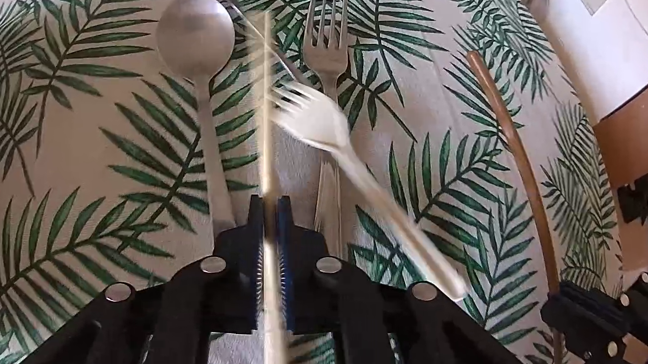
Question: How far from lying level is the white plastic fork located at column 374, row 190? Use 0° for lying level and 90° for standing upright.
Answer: 2°

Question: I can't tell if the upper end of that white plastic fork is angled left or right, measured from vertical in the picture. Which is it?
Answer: Left

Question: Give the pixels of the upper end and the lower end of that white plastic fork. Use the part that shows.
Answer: column 282, row 82 and column 459, row 301

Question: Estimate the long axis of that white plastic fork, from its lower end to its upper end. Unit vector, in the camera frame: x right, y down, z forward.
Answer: (-0.63, -0.77, -0.01)

